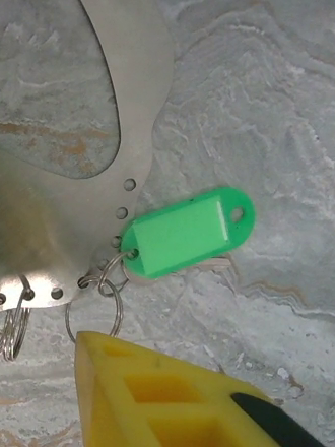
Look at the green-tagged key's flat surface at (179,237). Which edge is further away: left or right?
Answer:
Right
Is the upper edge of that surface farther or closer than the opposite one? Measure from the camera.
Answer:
Closer
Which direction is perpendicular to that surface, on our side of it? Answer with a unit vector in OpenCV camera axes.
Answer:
x=0.45, y=0.18, z=-0.88
